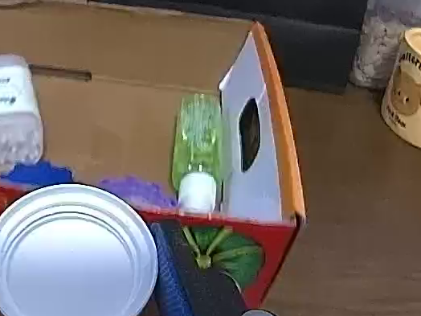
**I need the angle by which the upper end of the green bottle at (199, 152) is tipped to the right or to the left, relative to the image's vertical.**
to the right by 5 deg

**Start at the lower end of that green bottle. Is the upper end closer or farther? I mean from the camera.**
farther

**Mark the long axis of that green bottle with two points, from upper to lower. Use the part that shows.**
(203, 93) and (194, 211)

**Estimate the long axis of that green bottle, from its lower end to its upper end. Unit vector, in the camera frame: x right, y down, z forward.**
[0.03, -0.67, 0.74]

